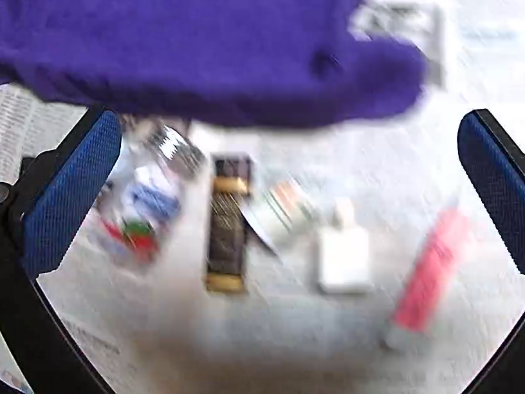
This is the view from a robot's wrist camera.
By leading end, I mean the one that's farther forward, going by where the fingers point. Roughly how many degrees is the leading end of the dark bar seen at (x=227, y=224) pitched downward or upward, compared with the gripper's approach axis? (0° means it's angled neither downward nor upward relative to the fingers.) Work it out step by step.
Ends: upper (x=231, y=154); lower (x=224, y=293)
Axis, lower to upper (right, down, forward): (0.03, -0.99, 0.13)
Fingers: (0.06, -0.69, 0.72)
Result: 38° upward
